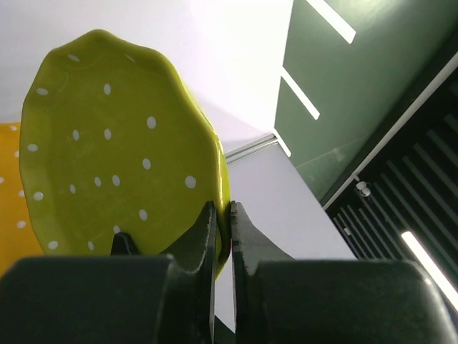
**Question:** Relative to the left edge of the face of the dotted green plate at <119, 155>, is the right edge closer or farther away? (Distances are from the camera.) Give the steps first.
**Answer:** Normal (right, down, forward): [-0.49, 0.10, -0.87]
Result: closer

